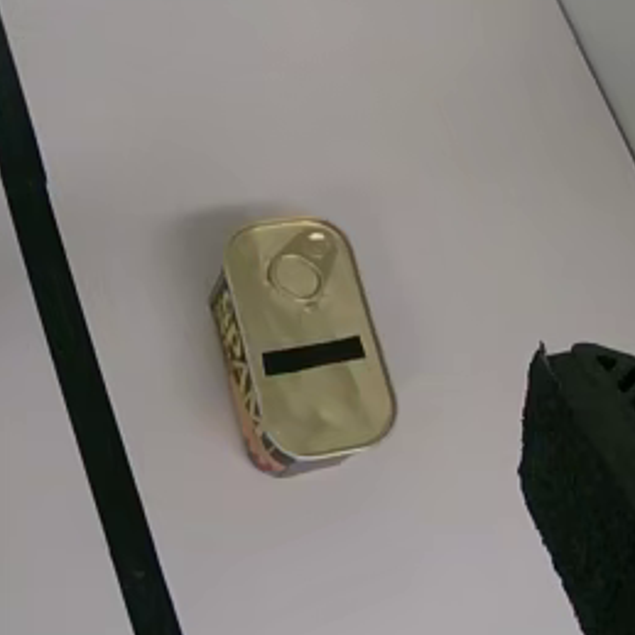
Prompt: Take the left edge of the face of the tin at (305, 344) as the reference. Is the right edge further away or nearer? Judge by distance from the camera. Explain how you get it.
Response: Normal (right, down, forward): x=0.26, y=-0.33, z=-0.91
Result: Further away.

